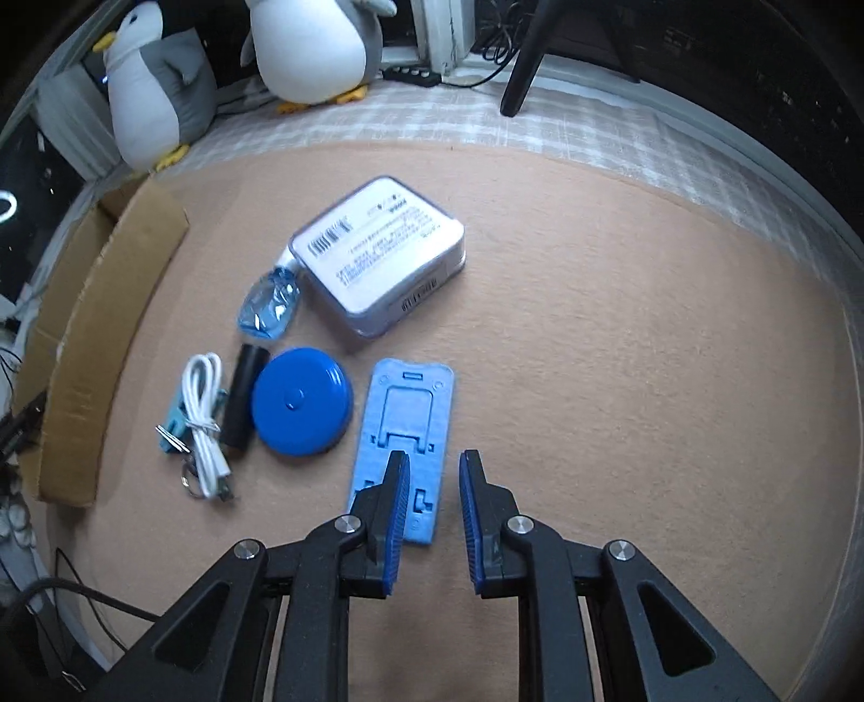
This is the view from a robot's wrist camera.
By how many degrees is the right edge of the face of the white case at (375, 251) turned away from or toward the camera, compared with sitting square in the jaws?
5 degrees toward
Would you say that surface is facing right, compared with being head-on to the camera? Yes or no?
No
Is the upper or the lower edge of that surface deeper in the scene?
Upper
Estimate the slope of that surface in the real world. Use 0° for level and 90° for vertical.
1 degree
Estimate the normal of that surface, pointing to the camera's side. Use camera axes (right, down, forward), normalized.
x=-0.09, y=-0.34, z=-0.94
